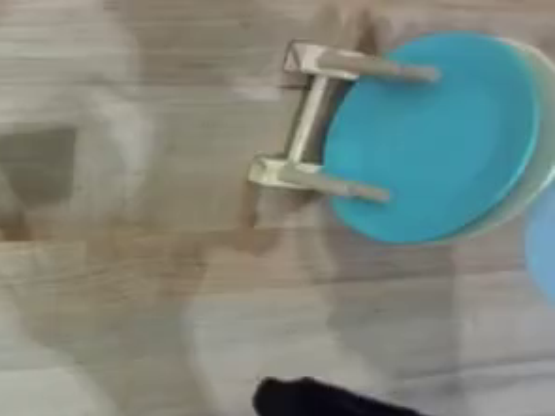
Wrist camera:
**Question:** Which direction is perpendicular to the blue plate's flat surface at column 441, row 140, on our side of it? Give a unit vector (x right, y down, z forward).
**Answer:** x=-0.60, y=-0.10, z=-0.79

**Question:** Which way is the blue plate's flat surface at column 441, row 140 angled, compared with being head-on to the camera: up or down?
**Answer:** Up.

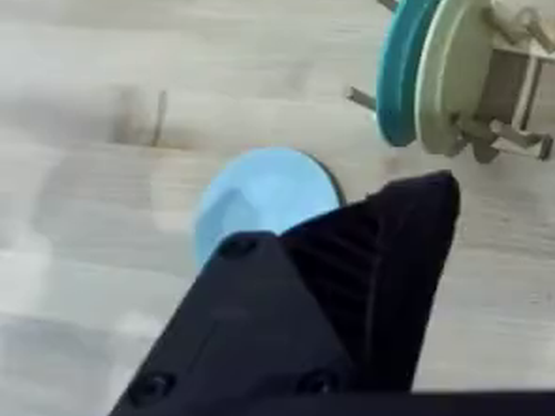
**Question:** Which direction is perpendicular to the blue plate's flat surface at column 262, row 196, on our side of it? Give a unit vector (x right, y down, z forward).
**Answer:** x=-0.59, y=-0.05, z=-0.80

